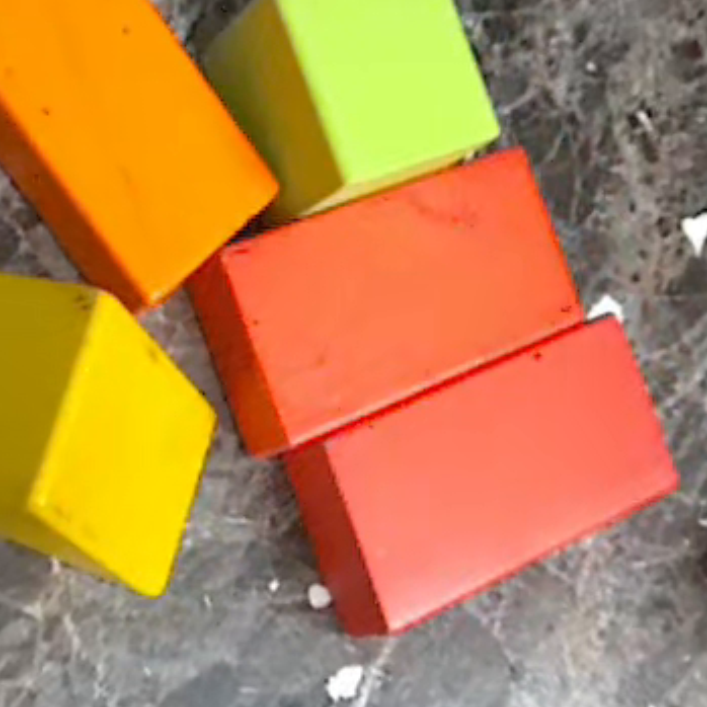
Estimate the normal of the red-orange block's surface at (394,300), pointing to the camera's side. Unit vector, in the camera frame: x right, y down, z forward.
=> [0.46, -0.19, -0.87]
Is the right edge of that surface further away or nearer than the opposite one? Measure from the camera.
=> further away
